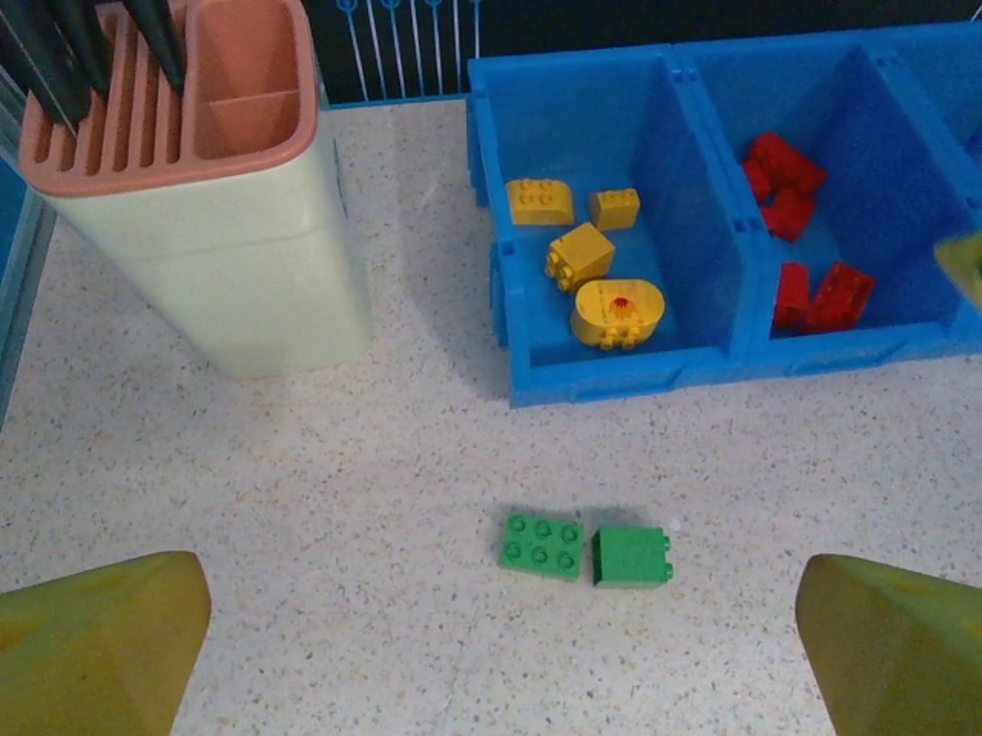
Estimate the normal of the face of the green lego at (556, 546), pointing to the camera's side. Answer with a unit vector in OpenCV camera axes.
[0.00, -0.41, -0.91]

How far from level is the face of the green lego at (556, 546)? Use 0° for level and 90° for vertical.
2°.

